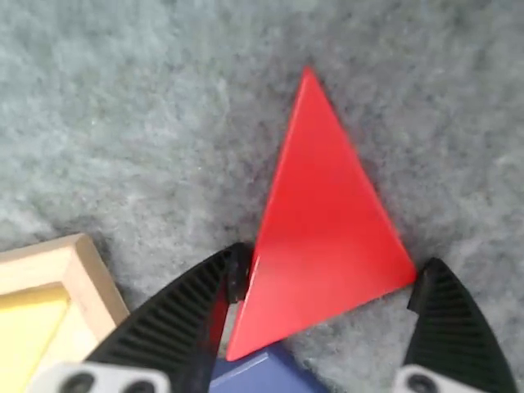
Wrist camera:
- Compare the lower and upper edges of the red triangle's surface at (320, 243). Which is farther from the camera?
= Lower
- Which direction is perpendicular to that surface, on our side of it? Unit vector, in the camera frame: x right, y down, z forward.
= (0.00, 0.32, -0.95)
